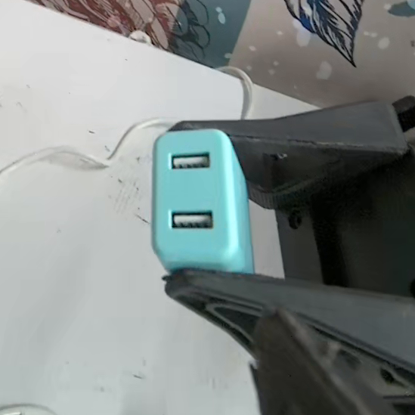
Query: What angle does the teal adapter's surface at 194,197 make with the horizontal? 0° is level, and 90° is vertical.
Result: 31°
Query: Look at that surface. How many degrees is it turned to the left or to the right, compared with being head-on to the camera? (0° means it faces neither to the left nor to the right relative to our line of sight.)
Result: 8° to the left
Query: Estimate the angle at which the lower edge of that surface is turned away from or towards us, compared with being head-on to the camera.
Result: 19° towards us
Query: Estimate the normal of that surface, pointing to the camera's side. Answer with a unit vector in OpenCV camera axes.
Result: x=-0.11, y=-0.31, z=-0.94
